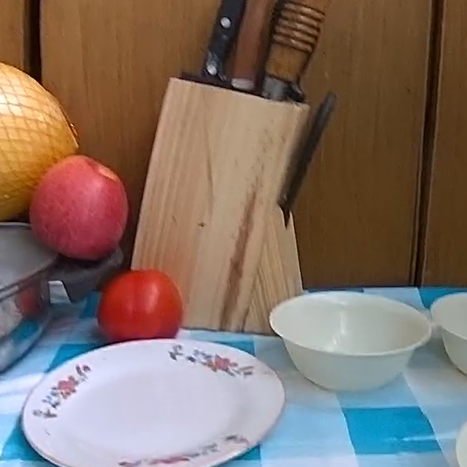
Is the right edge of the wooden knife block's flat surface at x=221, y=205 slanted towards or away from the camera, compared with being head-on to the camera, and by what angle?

14° towards the camera

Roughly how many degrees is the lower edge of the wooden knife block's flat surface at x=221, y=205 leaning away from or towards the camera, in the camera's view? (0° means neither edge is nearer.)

11° away from the camera

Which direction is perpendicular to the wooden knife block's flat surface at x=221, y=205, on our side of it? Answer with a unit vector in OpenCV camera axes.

(-0.23, 0.23, -0.95)

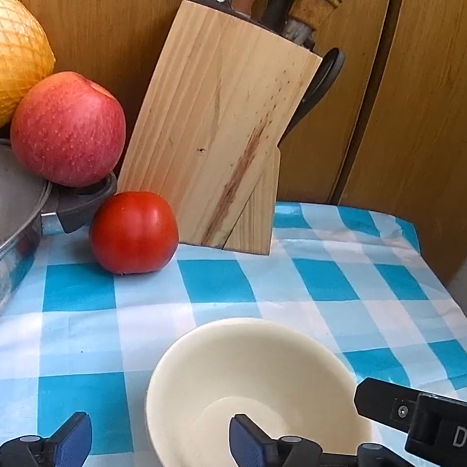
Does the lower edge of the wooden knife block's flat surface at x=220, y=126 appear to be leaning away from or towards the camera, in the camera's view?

Away from the camera

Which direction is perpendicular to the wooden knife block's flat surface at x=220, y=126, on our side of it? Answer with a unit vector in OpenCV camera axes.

(0.10, 0.54, -0.83)

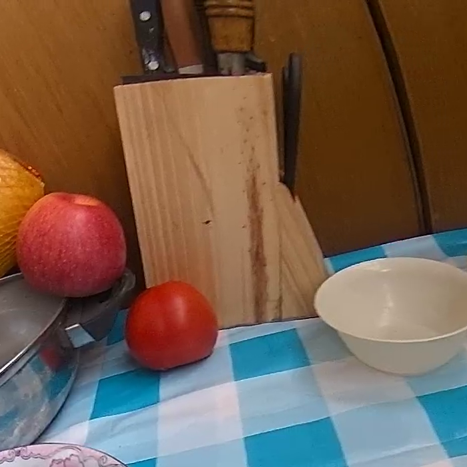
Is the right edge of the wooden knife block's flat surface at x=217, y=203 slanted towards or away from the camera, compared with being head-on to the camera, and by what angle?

8° towards the camera

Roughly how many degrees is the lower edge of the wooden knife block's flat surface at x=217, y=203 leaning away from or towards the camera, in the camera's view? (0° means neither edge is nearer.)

17° away from the camera

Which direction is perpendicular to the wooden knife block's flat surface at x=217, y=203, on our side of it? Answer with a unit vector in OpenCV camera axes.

(-0.10, 0.34, -0.93)

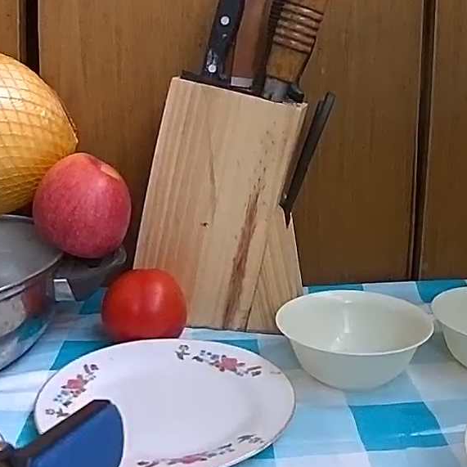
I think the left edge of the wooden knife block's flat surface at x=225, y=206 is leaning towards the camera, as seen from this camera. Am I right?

No

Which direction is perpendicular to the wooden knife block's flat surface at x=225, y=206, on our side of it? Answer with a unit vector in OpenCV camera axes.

(-0.19, 0.26, -0.95)

